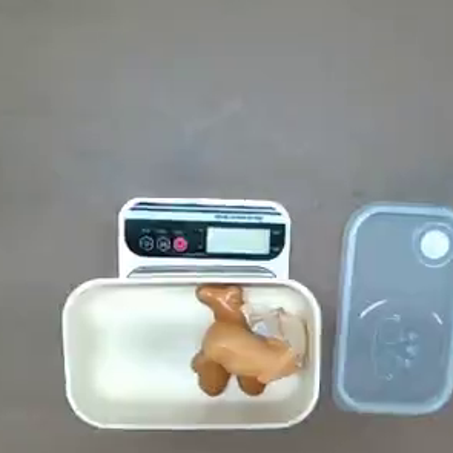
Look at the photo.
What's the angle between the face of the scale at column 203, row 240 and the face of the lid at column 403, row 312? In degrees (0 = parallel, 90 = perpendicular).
2 degrees

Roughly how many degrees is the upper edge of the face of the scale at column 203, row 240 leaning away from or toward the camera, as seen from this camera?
0 degrees

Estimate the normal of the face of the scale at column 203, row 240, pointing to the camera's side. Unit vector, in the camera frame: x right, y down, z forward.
x=0.01, y=-0.02, z=-1.00

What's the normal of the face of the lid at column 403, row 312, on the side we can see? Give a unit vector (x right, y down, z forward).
x=0.00, y=0.00, z=-1.00

